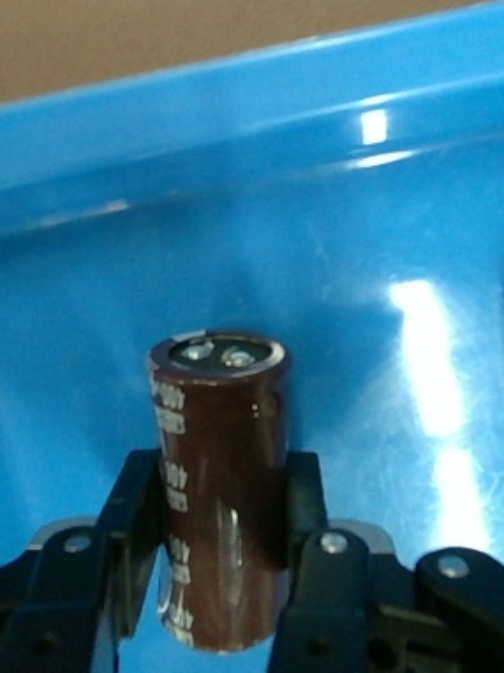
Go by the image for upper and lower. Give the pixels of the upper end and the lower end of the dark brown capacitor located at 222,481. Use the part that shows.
217,331 and 228,651

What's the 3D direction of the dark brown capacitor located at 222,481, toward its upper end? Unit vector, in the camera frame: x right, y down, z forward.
x=-0.02, y=-0.96, z=-0.28

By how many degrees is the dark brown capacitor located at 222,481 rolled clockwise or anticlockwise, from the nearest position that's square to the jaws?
0 degrees

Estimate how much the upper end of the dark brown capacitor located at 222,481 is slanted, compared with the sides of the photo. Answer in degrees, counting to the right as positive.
-2

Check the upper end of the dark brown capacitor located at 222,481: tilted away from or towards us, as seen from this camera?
towards us

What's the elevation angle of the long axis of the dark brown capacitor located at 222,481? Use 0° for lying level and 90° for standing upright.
1 degree

